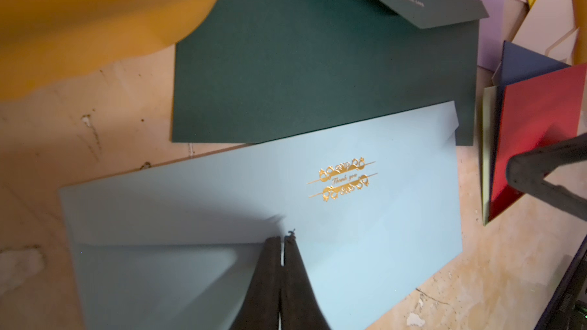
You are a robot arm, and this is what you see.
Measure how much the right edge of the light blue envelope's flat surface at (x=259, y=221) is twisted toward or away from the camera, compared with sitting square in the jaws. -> Away by 26°
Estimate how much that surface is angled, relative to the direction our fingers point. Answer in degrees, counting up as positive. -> 25
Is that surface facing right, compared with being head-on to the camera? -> Yep
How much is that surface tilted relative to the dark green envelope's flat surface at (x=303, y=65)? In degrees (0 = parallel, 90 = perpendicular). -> 2°
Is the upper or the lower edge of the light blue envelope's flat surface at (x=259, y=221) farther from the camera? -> Lower
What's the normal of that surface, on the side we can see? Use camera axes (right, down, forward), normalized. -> x=0.50, y=0.17, z=-0.85
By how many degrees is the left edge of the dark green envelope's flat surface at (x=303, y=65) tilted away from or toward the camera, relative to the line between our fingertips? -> Toward by 26°
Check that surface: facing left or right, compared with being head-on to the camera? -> Right
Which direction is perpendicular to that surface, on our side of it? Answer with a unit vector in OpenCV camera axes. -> x=0.51, y=0.20, z=-0.84
